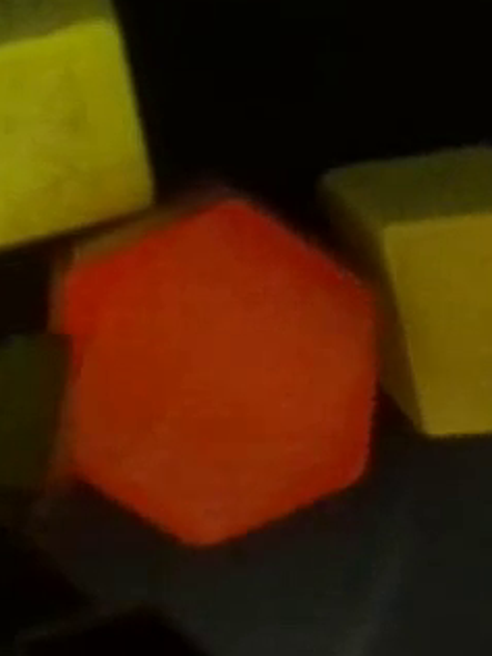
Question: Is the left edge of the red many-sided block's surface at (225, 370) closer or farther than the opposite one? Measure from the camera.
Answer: Closer

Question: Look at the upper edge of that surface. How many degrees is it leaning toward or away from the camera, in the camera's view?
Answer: Toward the camera by 10°

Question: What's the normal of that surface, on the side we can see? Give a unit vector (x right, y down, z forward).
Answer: (0.22, 0.15, -0.96)

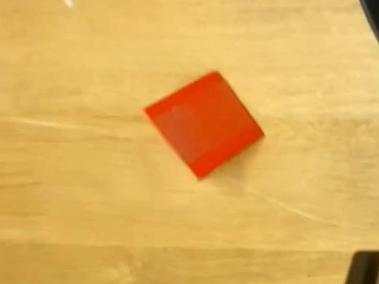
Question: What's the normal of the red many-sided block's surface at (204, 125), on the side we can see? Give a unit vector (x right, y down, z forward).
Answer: (0.38, -0.31, -0.87)

